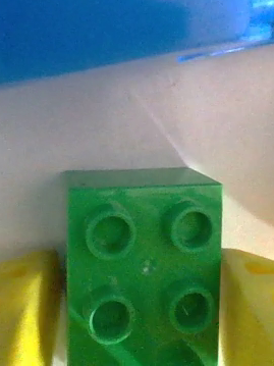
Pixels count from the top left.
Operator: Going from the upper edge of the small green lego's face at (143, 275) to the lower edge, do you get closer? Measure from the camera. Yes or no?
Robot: no
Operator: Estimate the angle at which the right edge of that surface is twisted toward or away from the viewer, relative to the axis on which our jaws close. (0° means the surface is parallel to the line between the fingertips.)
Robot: away by 6°
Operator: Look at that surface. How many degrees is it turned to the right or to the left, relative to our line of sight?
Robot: right by 8°
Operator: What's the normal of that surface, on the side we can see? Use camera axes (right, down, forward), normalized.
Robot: x=0.11, y=0.25, z=-0.96
